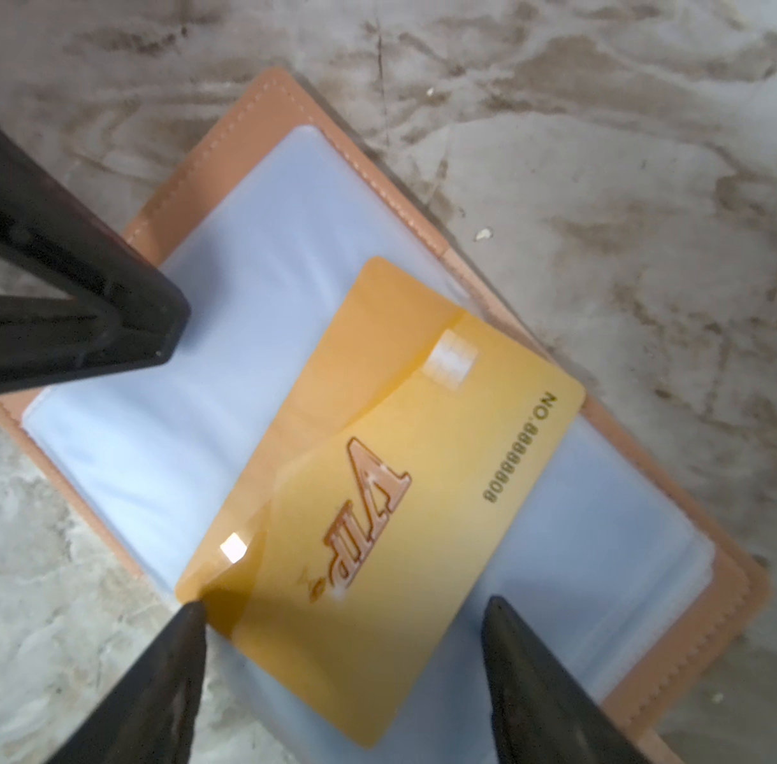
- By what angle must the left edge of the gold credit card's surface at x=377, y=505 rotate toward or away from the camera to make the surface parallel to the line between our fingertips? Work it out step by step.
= Normal (right, down, forward): x=0.04, y=-0.06, z=-1.00
Line between the fingertips: x=1.00, y=0.01, z=0.10
Result: turn it toward the camera by 3°
